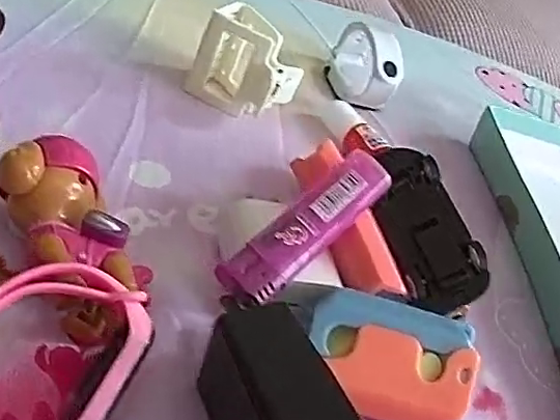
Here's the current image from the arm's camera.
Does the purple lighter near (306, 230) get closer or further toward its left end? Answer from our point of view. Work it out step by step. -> Ends: left (231, 297); right (379, 162)
Axis, right to left (right, down, forward): x=-0.67, y=0.56, z=-0.50
Result: closer
